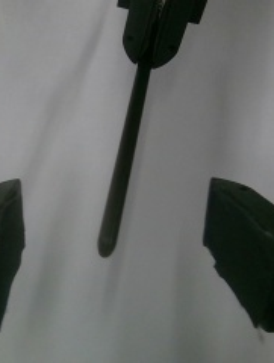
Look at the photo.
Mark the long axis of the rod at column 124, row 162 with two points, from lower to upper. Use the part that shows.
column 104, row 256 and column 145, row 62
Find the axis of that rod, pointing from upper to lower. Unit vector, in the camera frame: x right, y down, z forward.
(-0.16, 0.86, -0.48)
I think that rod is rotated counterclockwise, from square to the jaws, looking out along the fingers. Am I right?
Nope
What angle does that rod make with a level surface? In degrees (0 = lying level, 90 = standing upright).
12 degrees
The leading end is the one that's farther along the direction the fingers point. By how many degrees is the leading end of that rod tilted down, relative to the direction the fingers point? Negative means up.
-45
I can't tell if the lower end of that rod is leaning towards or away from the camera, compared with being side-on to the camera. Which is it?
Towards
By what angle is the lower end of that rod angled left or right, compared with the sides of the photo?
12 degrees left
